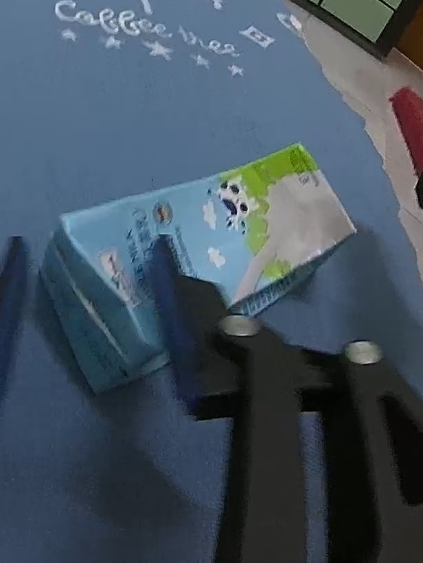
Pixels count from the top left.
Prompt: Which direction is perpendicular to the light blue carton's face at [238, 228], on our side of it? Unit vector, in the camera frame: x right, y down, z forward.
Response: [0.54, -0.28, -0.80]

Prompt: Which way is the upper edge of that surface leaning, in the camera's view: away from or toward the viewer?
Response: away

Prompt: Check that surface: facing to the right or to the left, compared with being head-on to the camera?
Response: right

